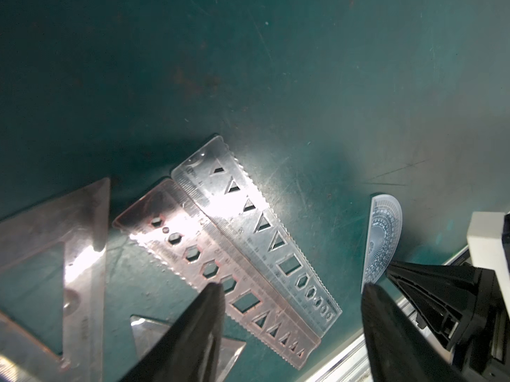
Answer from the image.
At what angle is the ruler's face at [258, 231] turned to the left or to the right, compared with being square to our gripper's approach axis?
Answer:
33 deg right
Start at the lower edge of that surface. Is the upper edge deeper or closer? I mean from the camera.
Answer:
Closer
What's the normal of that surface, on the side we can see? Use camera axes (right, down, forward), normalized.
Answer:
x=0.41, y=0.35, z=-0.84
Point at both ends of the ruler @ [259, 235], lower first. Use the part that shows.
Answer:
[332, 325] and [192, 153]
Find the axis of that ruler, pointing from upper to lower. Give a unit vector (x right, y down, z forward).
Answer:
x=0.51, y=0.67, z=0.53
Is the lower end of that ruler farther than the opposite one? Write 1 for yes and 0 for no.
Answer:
1
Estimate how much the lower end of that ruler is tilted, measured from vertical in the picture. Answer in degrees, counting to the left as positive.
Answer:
-39
